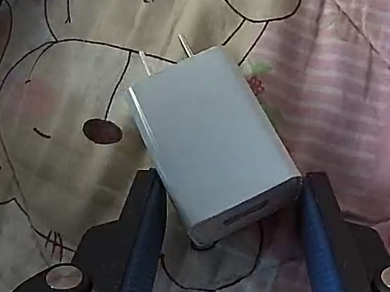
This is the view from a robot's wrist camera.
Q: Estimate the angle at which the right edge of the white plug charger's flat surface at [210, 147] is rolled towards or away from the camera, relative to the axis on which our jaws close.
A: Towards by 5°
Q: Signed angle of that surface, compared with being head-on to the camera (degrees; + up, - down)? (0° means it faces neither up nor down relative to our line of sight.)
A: 24
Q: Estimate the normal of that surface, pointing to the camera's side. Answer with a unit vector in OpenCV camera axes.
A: x=-0.14, y=-0.40, z=-0.90
